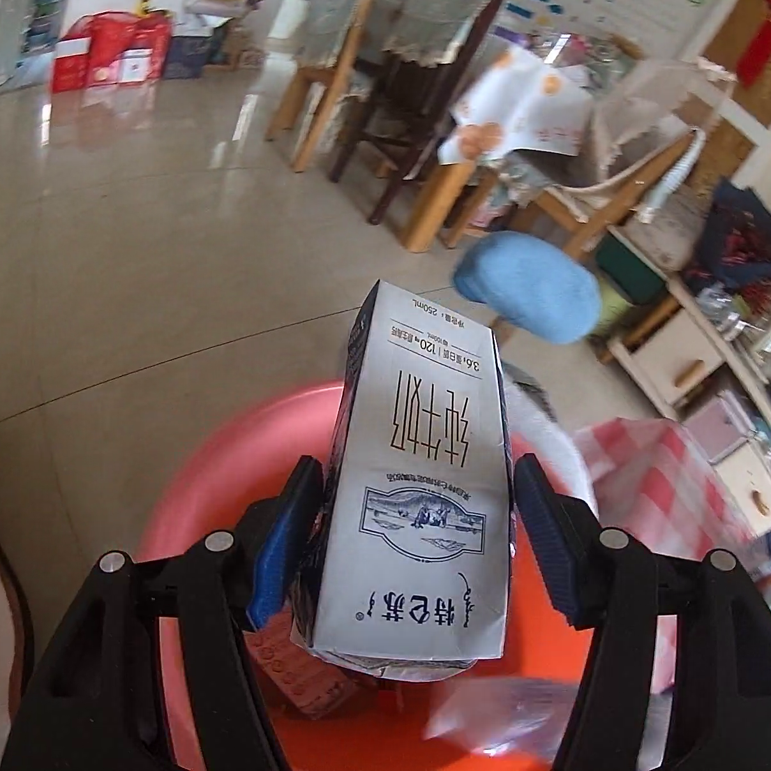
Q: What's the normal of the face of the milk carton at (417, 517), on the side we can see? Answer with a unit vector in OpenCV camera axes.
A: [0.34, -0.52, -0.78]
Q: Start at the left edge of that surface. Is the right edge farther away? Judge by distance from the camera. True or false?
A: True.
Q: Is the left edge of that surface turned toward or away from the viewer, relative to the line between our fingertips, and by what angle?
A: 24 degrees toward the viewer.
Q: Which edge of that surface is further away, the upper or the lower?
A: The upper edge.
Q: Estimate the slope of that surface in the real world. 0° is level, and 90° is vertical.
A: 4 degrees.
